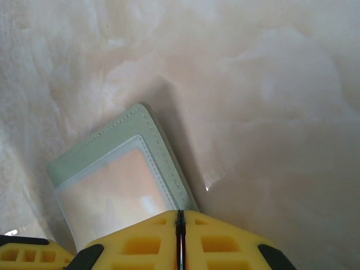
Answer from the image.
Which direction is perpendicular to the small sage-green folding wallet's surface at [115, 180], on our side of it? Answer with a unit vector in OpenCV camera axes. (-0.52, 0.09, -0.85)
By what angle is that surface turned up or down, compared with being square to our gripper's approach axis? Up by 19 degrees
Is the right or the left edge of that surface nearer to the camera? The right edge
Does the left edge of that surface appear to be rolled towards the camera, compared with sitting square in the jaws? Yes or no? No
